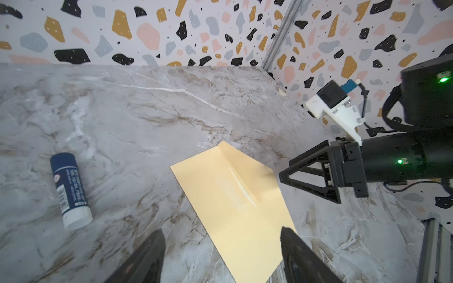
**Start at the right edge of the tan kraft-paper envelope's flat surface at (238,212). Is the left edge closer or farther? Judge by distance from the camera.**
closer

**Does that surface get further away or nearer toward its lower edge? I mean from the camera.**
nearer

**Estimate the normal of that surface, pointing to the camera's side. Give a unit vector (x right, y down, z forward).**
(0.32, -0.64, -0.70)

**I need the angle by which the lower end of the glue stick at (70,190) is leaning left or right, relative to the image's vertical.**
right by 13 degrees

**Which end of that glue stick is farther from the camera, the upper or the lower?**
the upper end

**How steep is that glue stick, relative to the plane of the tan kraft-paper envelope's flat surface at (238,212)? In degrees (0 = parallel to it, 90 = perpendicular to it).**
1 degree

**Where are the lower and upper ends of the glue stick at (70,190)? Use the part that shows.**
(79,228) and (61,152)

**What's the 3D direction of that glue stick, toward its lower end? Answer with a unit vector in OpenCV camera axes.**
(0.57, 0.73, -0.38)

